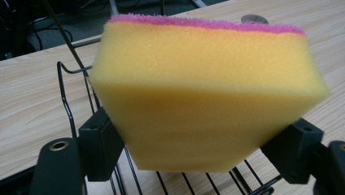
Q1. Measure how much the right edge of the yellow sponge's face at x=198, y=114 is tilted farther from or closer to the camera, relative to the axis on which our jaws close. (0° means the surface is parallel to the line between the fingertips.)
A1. closer to the camera by 2°

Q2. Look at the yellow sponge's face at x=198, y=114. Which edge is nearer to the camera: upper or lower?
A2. the upper edge

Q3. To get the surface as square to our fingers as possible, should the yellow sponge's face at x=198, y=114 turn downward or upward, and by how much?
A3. turn it upward by 38°

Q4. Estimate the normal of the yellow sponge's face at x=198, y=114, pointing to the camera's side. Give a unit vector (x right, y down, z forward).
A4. [-0.04, 0.83, -0.56]

